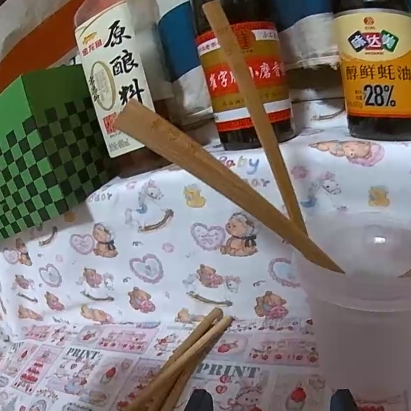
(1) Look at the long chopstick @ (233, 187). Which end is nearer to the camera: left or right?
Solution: the left end
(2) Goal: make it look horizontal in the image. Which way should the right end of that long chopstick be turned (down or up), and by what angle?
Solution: turn it up by 37°
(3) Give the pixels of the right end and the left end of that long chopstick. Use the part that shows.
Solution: (339, 274) and (122, 110)
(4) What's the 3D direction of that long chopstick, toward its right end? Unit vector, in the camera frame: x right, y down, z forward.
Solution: (0.79, 0.56, 0.26)
